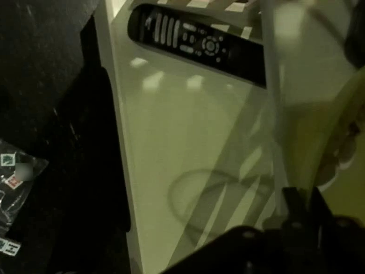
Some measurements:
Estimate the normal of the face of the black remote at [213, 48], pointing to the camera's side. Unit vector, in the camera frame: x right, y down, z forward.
x=0.33, y=0.09, z=-0.94
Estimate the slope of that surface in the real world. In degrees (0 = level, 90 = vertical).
7 deg
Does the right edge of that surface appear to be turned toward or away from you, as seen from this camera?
away
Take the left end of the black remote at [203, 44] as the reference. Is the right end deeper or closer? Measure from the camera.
deeper
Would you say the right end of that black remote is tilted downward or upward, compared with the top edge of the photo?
down
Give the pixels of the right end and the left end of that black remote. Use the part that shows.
[271, 70] and [130, 15]
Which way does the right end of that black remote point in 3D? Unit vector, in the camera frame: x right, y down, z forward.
x=0.91, y=0.20, z=0.36
